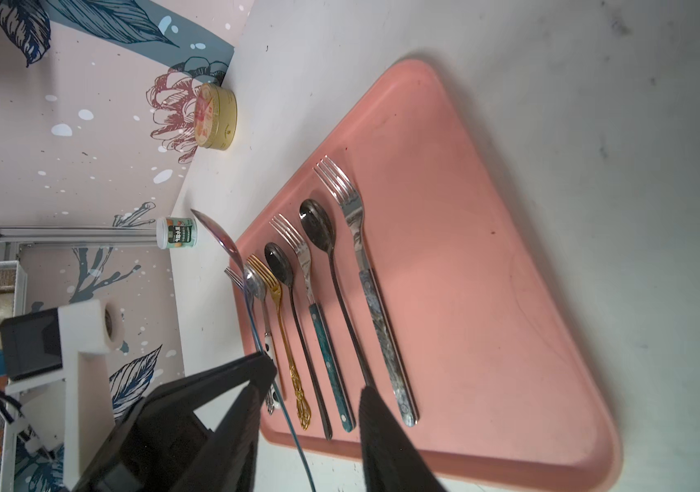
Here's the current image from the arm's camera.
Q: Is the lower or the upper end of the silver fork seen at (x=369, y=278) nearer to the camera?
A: the lower end
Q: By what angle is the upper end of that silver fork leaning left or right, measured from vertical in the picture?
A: 16 degrees left
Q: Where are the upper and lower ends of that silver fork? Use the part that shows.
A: (x=333, y=152) and (x=411, y=426)
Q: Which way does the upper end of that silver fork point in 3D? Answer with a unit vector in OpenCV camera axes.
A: (-0.27, -0.92, 0.27)
